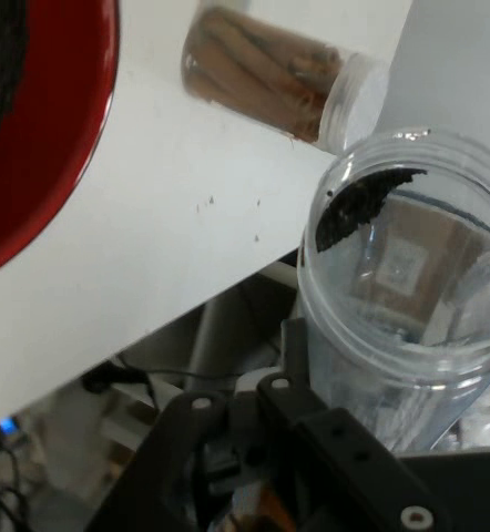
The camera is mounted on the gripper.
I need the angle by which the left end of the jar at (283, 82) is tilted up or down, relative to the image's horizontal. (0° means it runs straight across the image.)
up by 23°
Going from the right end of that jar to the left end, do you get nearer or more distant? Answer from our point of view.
more distant
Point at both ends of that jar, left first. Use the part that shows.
(186, 39) and (376, 122)
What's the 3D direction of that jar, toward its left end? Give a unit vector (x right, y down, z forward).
[-0.82, -0.44, 0.36]
